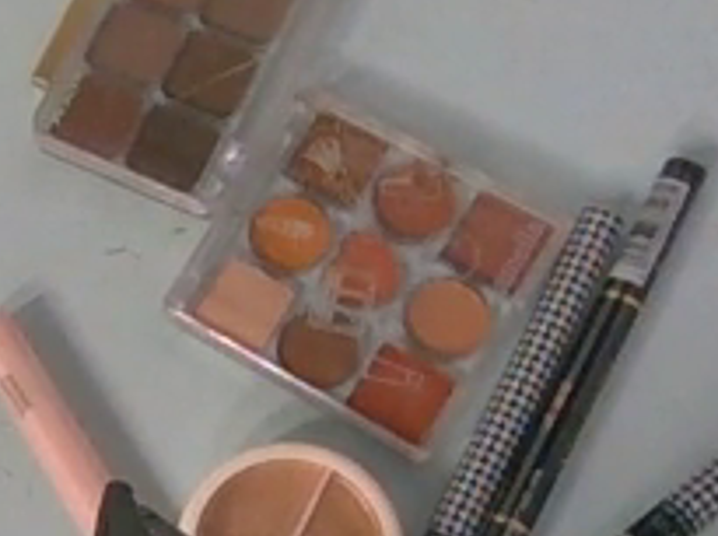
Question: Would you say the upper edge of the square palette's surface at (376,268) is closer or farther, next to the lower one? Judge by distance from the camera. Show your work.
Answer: Normal (right, down, forward): x=0.05, y=-0.26, z=-0.96
Result: Farther.

